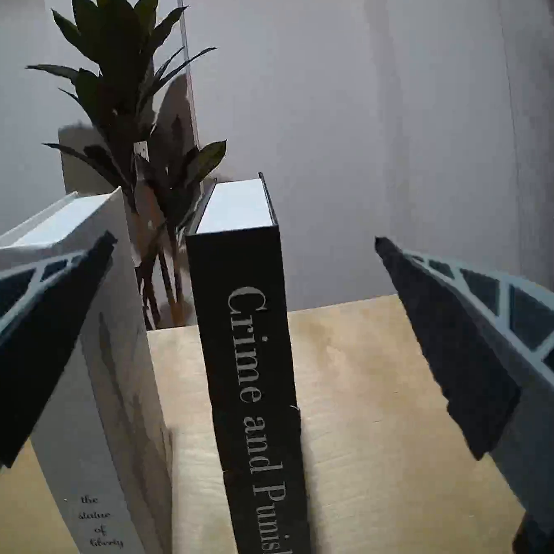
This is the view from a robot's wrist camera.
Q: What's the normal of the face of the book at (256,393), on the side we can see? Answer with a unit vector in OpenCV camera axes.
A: [0.06, 0.37, -0.93]
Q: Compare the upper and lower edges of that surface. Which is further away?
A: Lower
